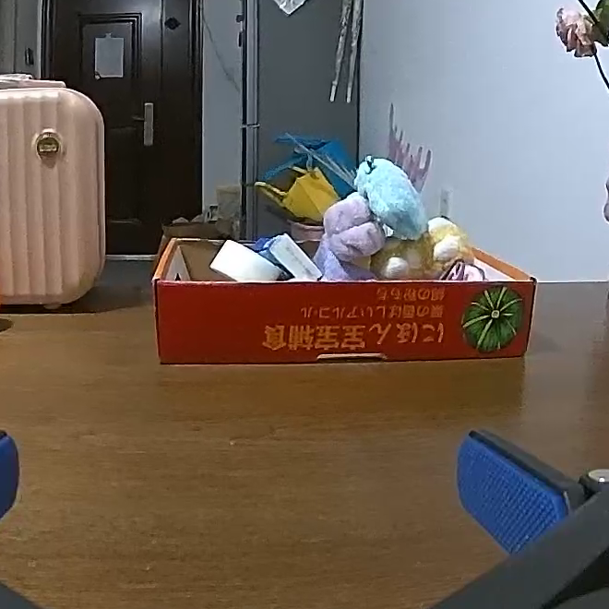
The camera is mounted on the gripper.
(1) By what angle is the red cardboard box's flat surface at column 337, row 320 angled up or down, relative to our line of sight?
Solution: 19 degrees down
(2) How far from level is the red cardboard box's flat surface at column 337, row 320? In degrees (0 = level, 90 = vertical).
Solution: 87 degrees
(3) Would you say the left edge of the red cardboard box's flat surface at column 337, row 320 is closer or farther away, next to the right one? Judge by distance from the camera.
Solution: closer
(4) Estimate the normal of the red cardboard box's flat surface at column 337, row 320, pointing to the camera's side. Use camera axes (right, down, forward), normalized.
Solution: [0.12, 0.30, -0.95]
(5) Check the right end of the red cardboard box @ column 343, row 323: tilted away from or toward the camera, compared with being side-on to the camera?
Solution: away
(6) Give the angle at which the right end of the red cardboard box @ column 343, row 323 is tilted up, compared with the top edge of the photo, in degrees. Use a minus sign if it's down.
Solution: 0
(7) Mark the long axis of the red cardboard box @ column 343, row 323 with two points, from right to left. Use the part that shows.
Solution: column 534, row 320 and column 151, row 323
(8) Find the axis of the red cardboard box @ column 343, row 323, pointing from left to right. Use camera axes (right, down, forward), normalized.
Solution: [1.00, 0.00, 0.08]
